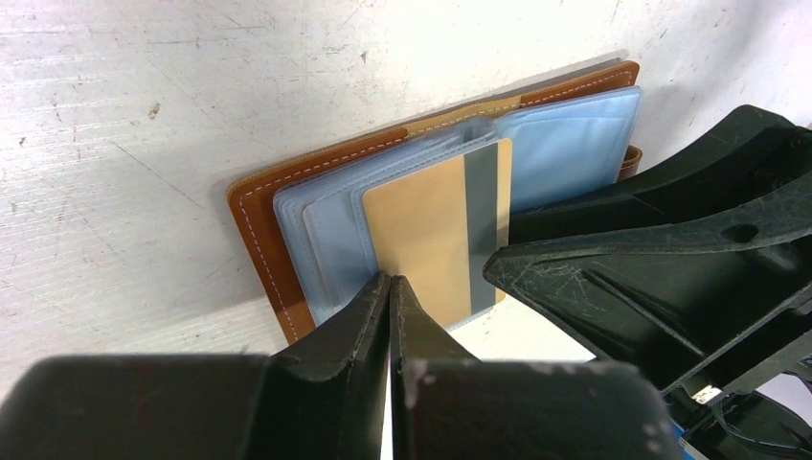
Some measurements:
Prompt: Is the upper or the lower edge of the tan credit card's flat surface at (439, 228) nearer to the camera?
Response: the upper edge

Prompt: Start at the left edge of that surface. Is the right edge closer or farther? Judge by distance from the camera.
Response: farther

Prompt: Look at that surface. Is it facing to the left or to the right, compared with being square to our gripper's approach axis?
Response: to the right

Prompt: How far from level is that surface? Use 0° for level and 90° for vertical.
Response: 5 degrees

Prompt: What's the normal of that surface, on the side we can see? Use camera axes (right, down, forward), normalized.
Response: (0.41, 0.52, -0.75)

